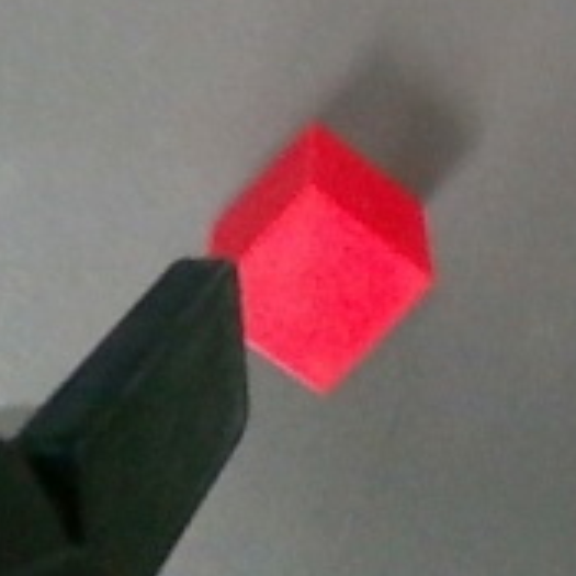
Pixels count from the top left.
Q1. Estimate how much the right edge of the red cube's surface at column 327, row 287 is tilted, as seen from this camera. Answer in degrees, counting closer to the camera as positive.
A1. 1

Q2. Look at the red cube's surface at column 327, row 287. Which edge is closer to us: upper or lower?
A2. The upper edge.

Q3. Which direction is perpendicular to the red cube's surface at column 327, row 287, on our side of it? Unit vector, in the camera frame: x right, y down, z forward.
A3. x=-0.04, y=0.32, z=-0.95

